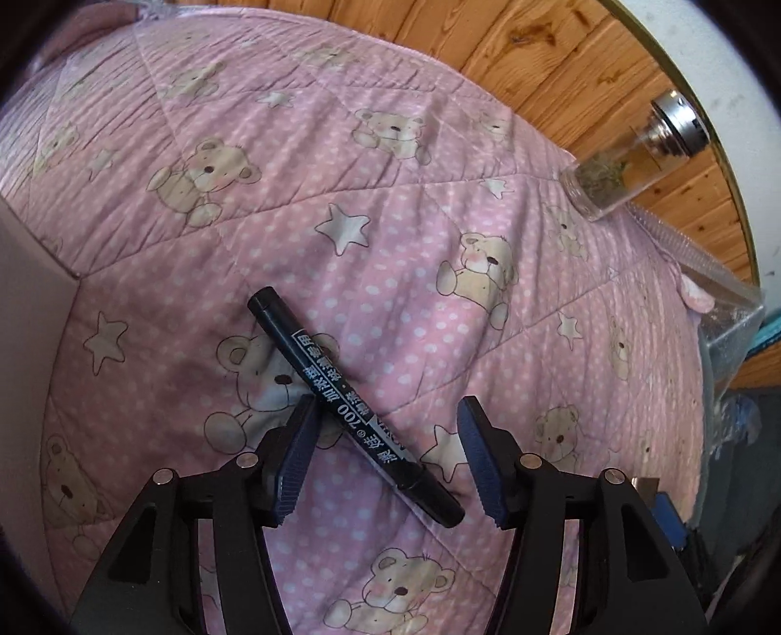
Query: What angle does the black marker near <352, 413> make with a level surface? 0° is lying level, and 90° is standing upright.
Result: 1°.
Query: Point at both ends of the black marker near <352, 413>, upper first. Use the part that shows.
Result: <255, 293> and <459, 522>
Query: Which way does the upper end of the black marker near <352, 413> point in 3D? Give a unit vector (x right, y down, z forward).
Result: [-0.64, -0.77, 0.02]
